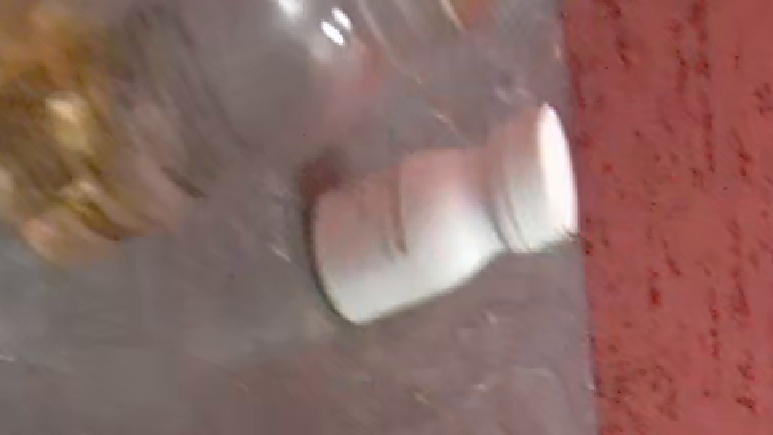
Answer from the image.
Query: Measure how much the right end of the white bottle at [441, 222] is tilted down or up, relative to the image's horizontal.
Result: up by 24 degrees
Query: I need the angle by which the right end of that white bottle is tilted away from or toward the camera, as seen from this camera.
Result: toward by 15 degrees
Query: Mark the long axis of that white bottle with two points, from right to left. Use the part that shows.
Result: [571, 163] and [318, 278]
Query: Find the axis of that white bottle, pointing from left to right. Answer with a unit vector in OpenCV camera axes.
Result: [0.89, -0.33, -0.30]
